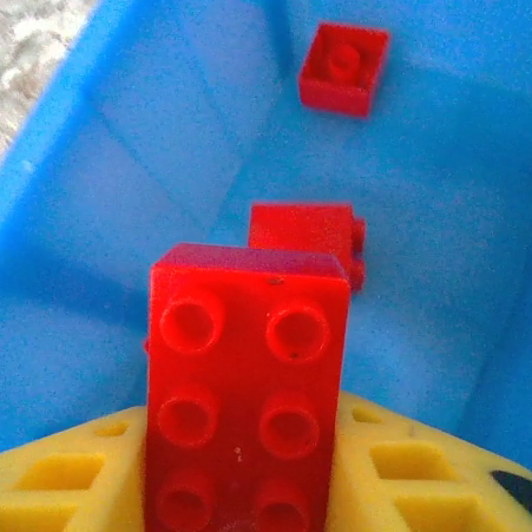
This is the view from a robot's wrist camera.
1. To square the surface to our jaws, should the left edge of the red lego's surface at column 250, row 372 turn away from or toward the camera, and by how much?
turn it toward the camera by 4°
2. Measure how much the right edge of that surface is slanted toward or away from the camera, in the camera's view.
toward the camera by 2°
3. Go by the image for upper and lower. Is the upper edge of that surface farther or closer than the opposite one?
closer
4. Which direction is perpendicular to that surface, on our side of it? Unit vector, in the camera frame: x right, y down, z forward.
x=0.00, y=0.16, z=-0.99
